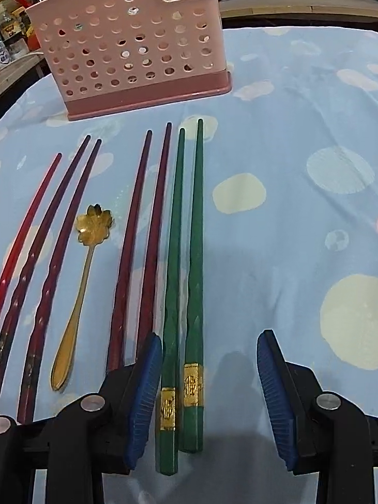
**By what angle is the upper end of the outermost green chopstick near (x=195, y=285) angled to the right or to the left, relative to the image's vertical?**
1 degree right

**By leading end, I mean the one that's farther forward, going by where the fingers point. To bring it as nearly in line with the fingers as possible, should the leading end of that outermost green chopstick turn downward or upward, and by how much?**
turn it 40 degrees down

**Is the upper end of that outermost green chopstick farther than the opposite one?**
yes

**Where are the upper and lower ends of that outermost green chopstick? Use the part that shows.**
(x=200, y=119) and (x=193, y=452)

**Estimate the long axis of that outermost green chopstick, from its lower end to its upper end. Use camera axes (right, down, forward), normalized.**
[0.03, -0.80, 0.60]

